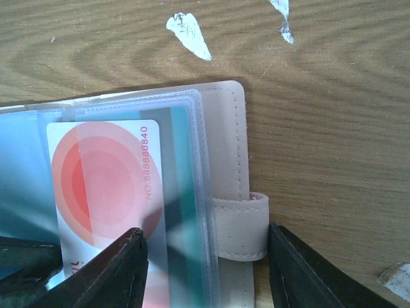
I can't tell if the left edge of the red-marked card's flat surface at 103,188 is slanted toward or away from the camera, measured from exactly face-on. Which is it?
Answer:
Away from the camera.
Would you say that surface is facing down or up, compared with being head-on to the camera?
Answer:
Down.
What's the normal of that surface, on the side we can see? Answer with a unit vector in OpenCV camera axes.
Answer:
[-0.34, 0.16, -0.93]
